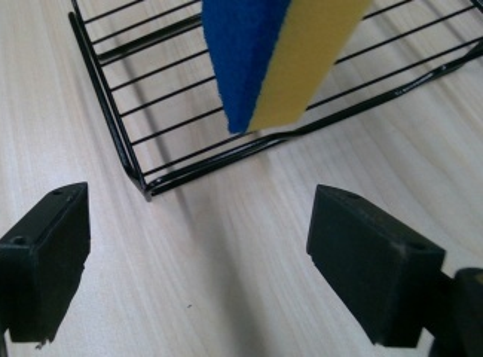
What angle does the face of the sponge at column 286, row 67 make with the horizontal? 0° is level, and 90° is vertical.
89 degrees.
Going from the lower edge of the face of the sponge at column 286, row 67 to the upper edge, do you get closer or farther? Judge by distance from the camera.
Closer.
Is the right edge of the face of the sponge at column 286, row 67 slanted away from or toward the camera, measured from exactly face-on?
Away.
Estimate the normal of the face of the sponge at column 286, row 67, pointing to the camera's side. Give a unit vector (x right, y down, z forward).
x=0.22, y=0.93, z=-0.28
